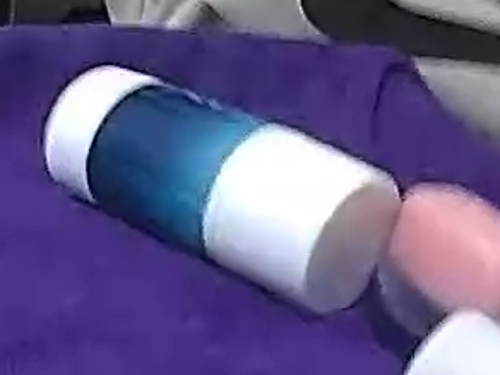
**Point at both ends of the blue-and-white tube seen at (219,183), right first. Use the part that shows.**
(379,267) and (53,111)

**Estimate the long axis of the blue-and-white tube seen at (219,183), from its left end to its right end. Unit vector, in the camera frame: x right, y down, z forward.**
x=0.76, y=0.39, z=-0.52

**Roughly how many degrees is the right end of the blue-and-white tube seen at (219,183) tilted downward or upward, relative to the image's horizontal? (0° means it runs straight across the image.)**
Down by 25 degrees.

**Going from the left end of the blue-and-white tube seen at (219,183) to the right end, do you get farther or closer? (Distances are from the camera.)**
Closer.

